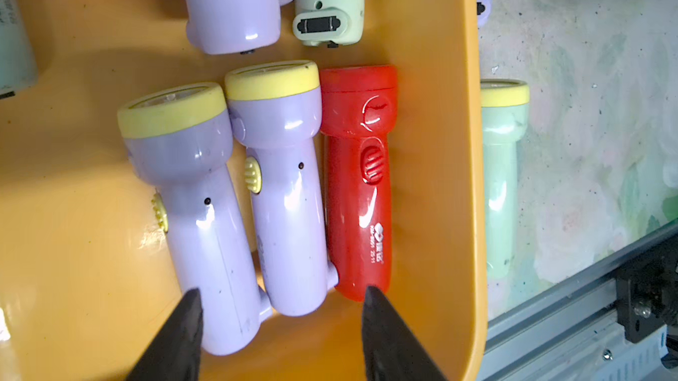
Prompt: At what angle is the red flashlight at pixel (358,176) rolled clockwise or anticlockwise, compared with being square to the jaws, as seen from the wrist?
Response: Anticlockwise by 4°

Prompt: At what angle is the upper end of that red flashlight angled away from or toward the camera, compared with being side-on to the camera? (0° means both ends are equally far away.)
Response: Toward by 23°

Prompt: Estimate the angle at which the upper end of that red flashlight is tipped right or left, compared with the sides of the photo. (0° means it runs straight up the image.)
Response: Left by 1°

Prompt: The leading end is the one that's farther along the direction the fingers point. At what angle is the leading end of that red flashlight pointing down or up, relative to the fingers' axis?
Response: Up by 72°

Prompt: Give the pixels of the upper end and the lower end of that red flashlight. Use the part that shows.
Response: (355,66) and (361,301)

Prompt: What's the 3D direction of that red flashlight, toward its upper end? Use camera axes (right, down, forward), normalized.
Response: x=-0.02, y=-0.92, z=-0.40

